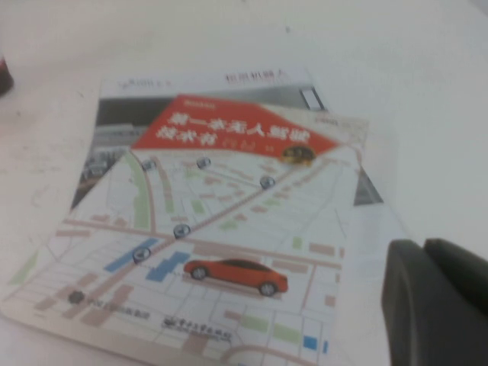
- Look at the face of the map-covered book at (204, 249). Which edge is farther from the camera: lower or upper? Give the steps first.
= Normal (right, down, forward): (-0.01, -0.78, -0.63)
Result: upper
